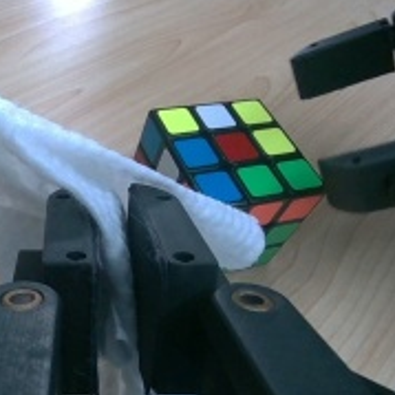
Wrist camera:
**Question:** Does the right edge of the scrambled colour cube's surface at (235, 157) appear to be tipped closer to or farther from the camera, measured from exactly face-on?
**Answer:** Farther.

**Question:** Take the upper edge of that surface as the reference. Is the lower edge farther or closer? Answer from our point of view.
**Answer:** Closer.

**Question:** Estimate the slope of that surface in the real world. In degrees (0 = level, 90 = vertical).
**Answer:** 1°.

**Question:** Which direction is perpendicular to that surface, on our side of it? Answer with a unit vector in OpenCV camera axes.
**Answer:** x=0.30, y=-0.62, z=-0.72

